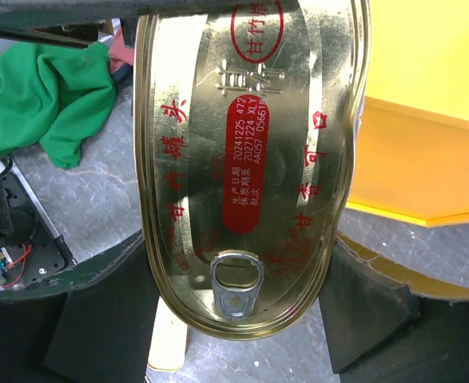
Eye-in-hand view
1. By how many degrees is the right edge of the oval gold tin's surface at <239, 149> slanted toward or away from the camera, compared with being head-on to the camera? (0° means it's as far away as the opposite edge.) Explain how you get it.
Normal (right, down, forward): (0.01, 0.33, -0.94)
Result: 1 deg away.
